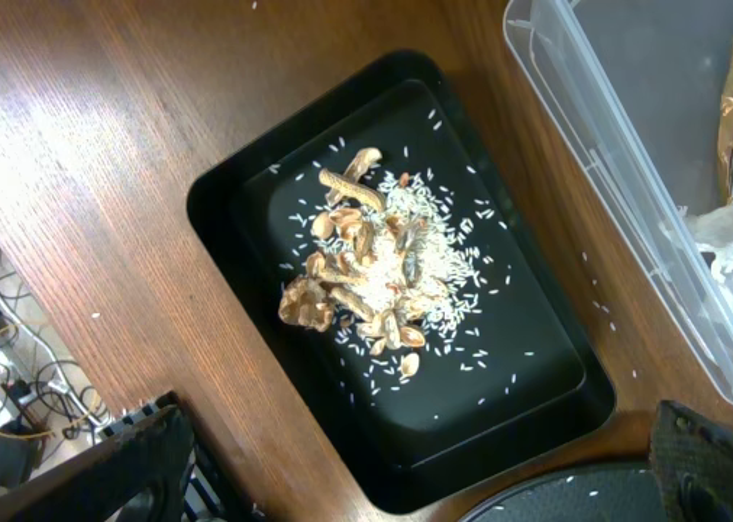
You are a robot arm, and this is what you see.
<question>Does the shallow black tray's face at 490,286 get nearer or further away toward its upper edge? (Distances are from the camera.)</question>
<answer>nearer</answer>
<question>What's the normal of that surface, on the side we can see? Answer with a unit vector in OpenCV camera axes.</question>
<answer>[-0.21, 0.19, -0.96]</answer>
